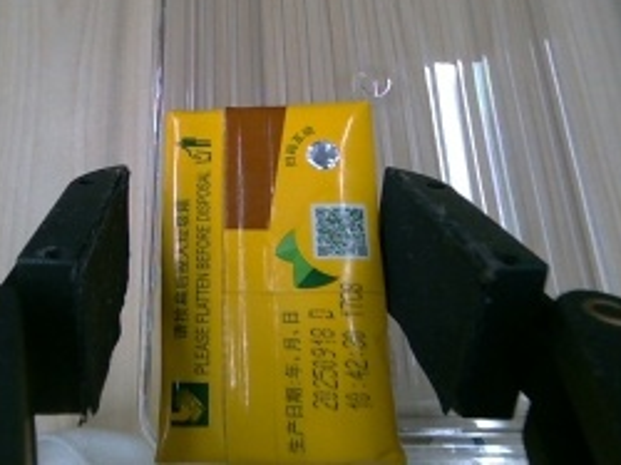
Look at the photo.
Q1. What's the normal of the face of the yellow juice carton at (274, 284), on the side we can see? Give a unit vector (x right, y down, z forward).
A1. x=0.11, y=-0.20, z=-0.97

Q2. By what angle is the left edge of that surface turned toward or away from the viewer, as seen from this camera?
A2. toward by 3 degrees

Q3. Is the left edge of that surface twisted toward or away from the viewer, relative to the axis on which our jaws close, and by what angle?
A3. away by 5 degrees

